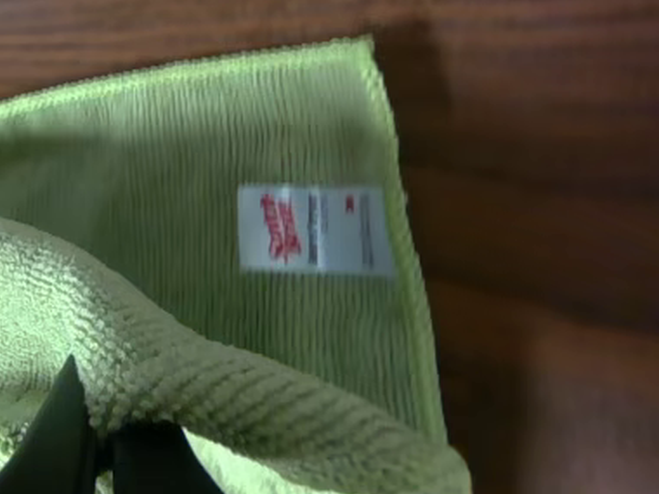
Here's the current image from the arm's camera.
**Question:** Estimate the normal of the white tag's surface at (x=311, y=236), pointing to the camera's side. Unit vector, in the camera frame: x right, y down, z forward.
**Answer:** [-0.17, -0.07, -0.98]

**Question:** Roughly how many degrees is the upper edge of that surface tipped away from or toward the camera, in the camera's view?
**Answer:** Away by 5°.

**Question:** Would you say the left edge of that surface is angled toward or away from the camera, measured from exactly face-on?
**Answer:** Away.

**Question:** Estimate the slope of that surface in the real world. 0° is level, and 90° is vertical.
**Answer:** 5°.

